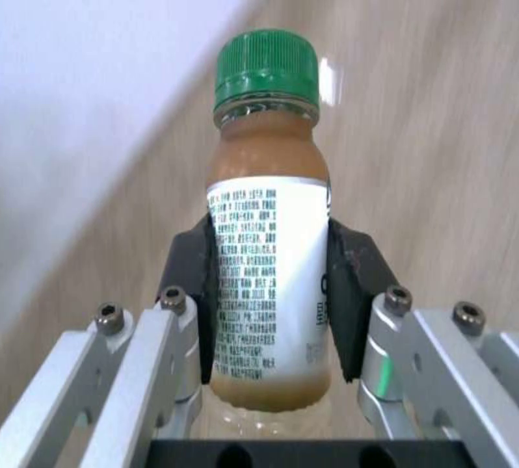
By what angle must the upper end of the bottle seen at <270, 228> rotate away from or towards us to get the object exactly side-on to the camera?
turn it 7° towards us
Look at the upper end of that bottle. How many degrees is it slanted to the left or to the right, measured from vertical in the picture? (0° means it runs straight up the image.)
2° left
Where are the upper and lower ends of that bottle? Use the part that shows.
<261, 30> and <277, 426>
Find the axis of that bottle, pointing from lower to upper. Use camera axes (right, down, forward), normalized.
(-0.05, -0.99, 0.09)
